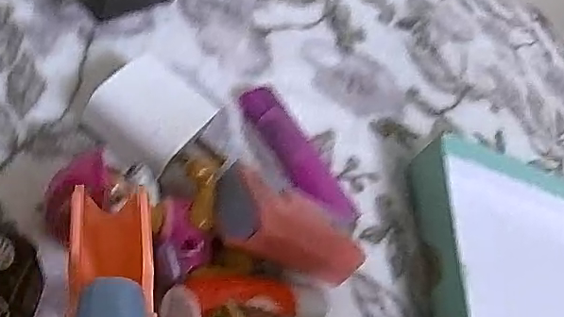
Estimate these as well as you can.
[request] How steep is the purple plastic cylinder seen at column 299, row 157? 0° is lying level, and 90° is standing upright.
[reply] 0 degrees.
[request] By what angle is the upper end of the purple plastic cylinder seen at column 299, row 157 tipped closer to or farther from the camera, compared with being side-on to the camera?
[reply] Farther from the camera by 8 degrees.
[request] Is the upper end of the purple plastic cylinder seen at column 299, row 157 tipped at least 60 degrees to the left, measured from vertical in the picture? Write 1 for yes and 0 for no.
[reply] 0
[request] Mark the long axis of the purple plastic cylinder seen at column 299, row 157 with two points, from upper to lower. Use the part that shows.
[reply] column 245, row 90 and column 351, row 225
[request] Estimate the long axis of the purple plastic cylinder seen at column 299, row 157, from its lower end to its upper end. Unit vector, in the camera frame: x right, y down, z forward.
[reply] [-0.61, -0.77, 0.15]
